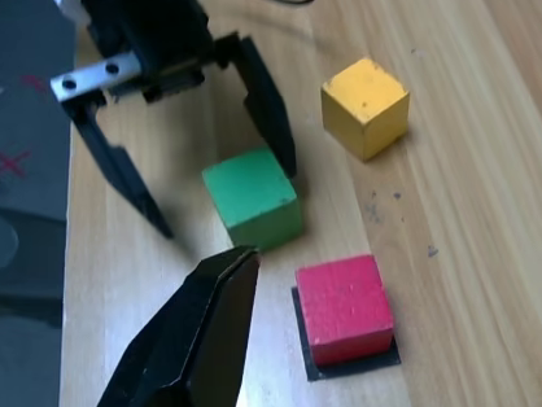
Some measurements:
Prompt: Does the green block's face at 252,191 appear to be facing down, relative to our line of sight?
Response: no

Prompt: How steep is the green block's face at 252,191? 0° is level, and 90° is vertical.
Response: 1°

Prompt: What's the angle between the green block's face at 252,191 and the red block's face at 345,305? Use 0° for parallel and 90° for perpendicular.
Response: 3°

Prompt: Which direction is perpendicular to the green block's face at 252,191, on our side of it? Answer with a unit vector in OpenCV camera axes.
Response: x=-0.11, y=-0.55, z=-0.83

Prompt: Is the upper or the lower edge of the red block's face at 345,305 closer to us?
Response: lower

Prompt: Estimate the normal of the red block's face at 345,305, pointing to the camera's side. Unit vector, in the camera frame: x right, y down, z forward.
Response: x=-0.13, y=-0.51, z=-0.85

